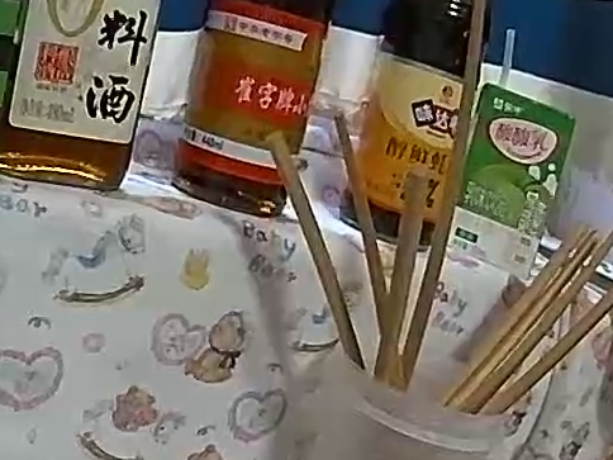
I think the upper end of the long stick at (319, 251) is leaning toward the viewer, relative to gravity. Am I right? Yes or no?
yes

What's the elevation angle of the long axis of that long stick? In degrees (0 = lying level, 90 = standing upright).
51 degrees

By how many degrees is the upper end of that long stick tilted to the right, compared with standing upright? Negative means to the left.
-34

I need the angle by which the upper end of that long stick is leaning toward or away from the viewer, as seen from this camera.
28 degrees toward

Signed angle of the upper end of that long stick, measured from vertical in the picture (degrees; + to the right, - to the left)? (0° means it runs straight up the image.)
-20

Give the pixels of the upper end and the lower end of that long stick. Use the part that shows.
(272, 133) and (359, 370)

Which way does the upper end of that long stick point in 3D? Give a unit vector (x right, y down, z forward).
x=-0.32, y=-0.84, z=-0.44

